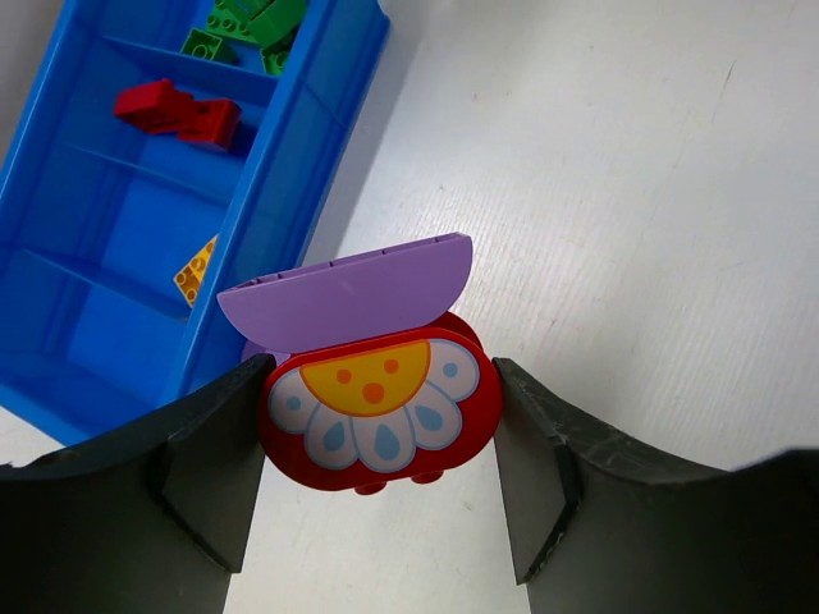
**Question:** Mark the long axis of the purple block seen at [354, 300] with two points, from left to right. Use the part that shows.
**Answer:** [225, 329] and [478, 272]

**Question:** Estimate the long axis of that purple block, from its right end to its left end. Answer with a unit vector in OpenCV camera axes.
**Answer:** (-0.98, 0.22, 0.04)

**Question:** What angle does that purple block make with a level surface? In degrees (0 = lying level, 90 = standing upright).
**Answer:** 11°

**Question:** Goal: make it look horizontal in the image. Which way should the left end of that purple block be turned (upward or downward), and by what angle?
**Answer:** Turn it up by 13°

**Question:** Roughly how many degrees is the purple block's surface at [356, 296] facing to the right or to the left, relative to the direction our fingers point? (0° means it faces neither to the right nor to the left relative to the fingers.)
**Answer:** 0°

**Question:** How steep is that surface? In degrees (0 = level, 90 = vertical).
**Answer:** 25°

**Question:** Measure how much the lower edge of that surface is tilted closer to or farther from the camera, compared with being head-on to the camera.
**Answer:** Farther by 11°

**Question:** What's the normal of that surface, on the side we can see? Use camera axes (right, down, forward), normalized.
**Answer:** (0.01, 0.22, -0.98)

